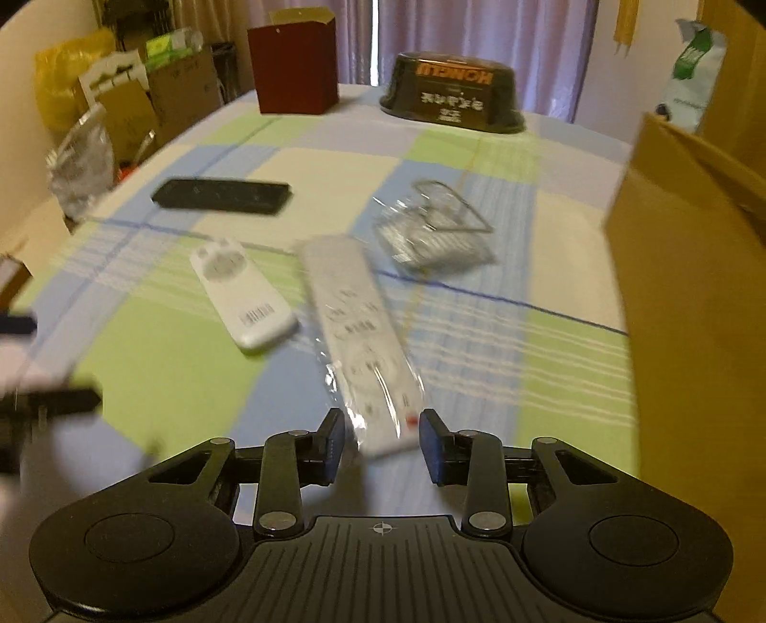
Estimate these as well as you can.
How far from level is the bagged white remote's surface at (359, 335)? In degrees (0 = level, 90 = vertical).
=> 7 deg
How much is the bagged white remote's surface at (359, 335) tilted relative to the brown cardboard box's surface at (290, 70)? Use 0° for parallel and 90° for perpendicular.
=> 90 deg
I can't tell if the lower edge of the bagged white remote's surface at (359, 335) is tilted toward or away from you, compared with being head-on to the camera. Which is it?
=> Toward me
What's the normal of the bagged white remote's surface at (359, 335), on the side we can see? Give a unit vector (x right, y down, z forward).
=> x=0.11, y=-0.58, z=-0.80
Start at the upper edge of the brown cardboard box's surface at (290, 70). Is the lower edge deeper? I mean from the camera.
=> Yes
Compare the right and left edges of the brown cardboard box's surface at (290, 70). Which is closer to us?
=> The right edge
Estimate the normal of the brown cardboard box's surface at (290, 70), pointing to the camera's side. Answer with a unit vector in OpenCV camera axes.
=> x=-0.22, y=0.78, z=-0.59
